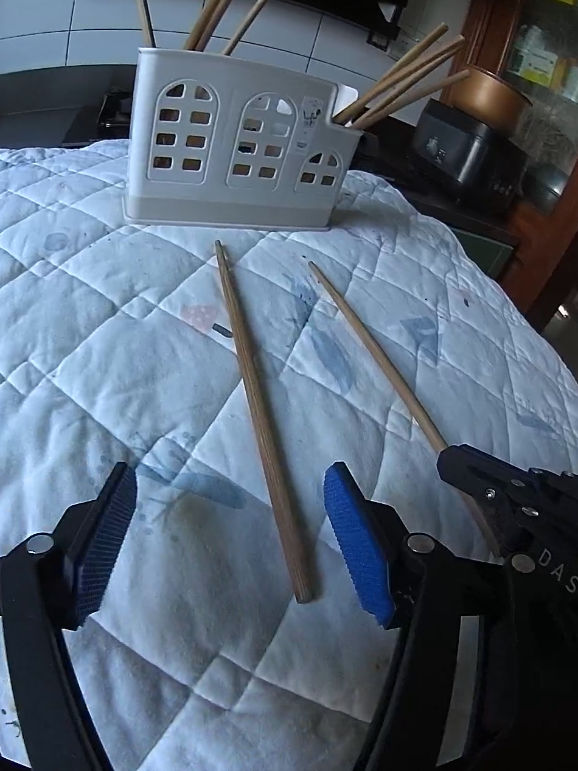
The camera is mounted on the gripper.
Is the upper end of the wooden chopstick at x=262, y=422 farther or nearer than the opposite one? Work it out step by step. Ends: upper x=216, y=241; lower x=304, y=602
Axis, lower to upper (right, down, forward): x=-0.25, y=-0.78, z=0.58
Result: Farther
